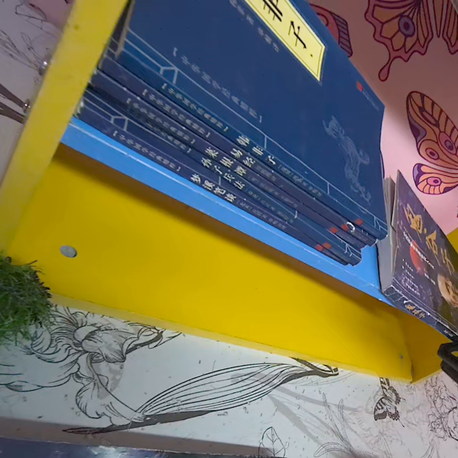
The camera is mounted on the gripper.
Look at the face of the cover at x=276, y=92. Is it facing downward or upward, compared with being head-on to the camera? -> up
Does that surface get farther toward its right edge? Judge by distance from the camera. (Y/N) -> Y
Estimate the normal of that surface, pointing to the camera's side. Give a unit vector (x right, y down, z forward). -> [0.53, -0.37, -0.77]
